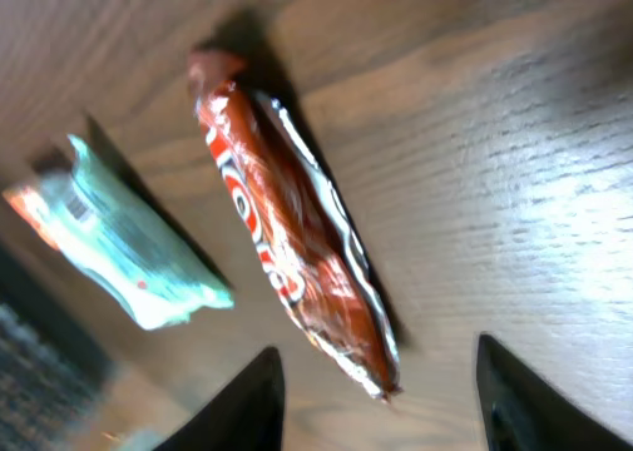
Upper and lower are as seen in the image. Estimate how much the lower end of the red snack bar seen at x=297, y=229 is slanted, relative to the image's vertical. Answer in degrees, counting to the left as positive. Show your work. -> Ends: lower x=389, y=397; upper x=199, y=49
Result: -29
